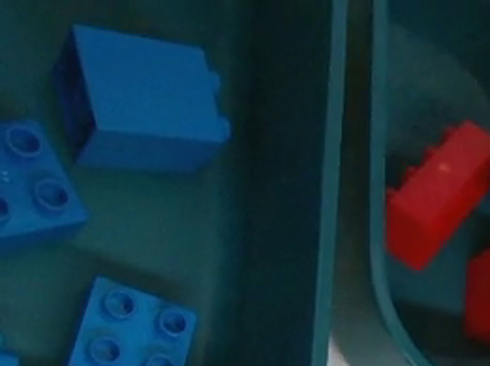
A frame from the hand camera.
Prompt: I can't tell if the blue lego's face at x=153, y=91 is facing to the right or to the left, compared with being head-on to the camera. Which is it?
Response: right

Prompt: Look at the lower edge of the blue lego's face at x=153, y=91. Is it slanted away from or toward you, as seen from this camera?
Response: toward

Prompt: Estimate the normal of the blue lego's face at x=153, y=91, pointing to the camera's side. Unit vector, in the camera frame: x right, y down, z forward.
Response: (0.38, -0.36, -0.85)

